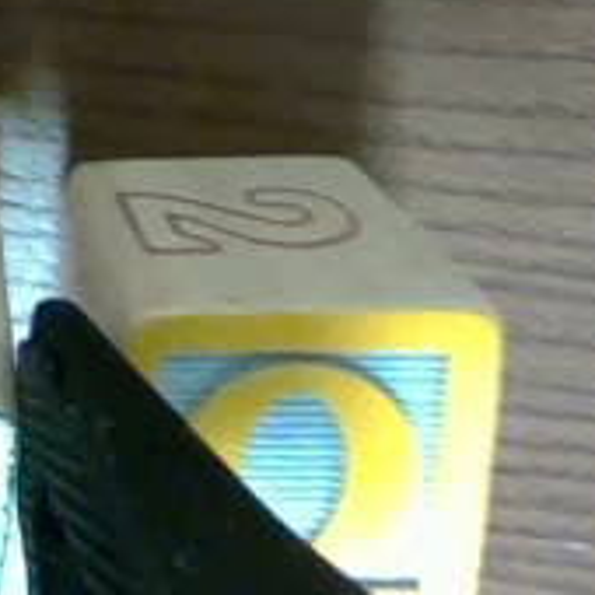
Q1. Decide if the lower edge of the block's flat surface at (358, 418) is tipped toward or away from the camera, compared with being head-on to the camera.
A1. away from the camera

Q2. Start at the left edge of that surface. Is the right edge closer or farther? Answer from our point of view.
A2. farther

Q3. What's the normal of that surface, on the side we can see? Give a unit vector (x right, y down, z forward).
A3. x=0.38, y=0.40, z=-0.83

